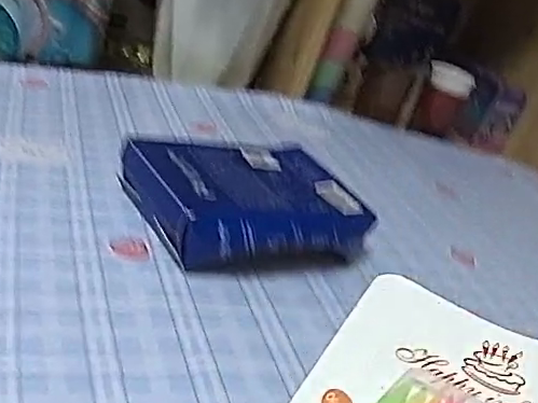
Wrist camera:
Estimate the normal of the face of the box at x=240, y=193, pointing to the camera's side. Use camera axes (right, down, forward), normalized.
x=0.33, y=-0.87, z=-0.37

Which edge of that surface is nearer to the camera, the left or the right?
left

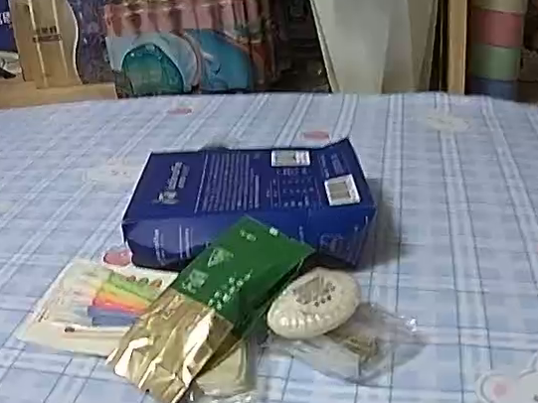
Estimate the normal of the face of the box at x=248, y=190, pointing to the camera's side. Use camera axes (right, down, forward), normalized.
x=-0.03, y=-0.91, z=-0.42

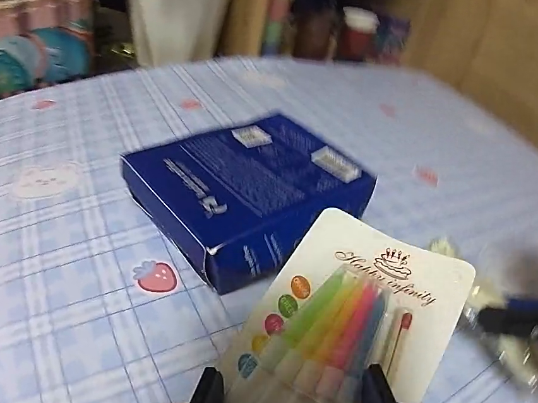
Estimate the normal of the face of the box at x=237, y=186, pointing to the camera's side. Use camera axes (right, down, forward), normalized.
x=0.18, y=-0.80, z=-0.58

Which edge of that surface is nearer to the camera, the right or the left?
left

